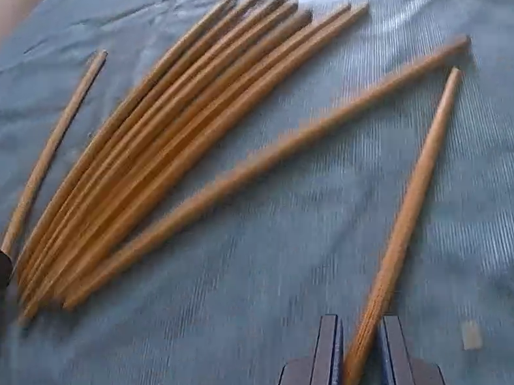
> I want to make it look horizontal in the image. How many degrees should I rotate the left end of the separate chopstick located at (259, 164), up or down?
Turn it up by 33°.
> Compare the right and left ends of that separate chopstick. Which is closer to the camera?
Left.
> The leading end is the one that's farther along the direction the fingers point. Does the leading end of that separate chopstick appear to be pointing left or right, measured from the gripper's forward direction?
Right.
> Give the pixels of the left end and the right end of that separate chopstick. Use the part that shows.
(64, 306) and (471, 43)
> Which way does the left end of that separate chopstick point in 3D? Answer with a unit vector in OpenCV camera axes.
x=-0.83, y=0.55, z=-0.09
